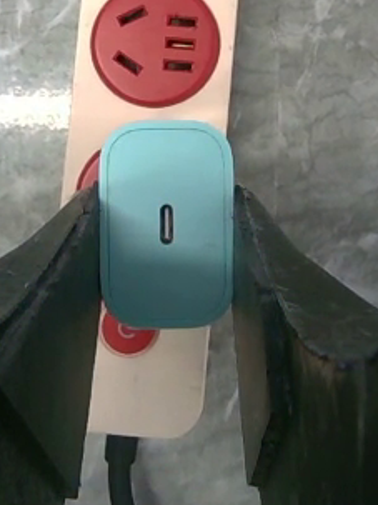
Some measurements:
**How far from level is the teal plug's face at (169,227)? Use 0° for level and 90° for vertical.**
4 degrees

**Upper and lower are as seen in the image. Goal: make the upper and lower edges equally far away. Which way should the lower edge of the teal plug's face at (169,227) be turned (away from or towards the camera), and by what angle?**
Turn it towards the camera by 8 degrees

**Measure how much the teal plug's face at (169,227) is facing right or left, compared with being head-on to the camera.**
0 degrees

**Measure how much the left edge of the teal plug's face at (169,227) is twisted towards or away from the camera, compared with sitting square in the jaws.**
Towards by 3 degrees

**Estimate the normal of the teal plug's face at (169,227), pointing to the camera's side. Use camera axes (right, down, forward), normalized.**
[0.04, 0.18, -0.98]

